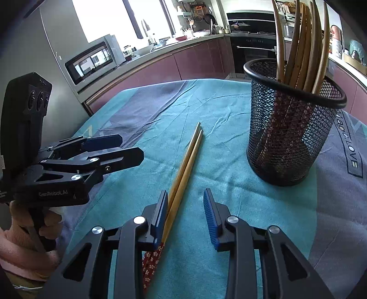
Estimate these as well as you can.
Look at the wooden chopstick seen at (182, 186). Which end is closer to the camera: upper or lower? Lower.
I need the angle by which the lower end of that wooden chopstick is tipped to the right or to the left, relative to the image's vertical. Left by 20 degrees.
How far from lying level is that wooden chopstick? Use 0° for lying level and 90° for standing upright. 1 degree.
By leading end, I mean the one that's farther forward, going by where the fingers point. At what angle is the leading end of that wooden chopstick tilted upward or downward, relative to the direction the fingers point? Up by 40 degrees.
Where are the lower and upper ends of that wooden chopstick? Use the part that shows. (161, 242) and (202, 129)
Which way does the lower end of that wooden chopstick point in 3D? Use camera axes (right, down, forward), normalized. x=-0.31, y=0.74, z=-0.59
